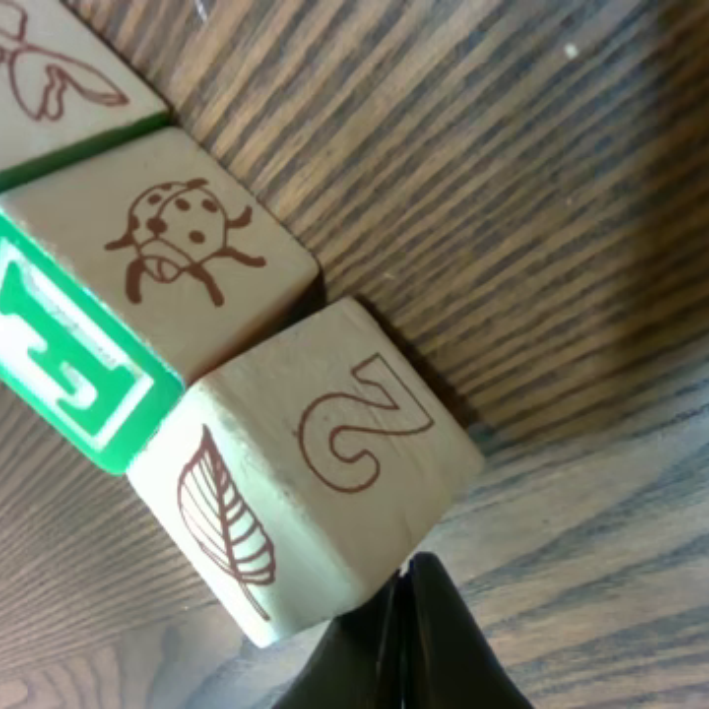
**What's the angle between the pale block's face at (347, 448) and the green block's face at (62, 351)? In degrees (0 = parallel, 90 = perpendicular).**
80 deg

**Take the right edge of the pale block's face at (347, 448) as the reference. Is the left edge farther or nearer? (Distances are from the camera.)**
nearer

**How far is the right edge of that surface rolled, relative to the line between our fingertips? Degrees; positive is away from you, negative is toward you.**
32

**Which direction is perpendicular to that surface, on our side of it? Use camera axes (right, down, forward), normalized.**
(0.47, -0.43, -0.77)

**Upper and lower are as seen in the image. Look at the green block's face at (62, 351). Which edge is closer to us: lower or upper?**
upper

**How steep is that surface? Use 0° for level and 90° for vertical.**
4 deg

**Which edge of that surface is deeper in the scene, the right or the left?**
left

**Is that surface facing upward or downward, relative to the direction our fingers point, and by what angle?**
8 deg down

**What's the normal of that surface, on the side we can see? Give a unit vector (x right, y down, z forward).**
(-0.42, 0.50, -0.76)

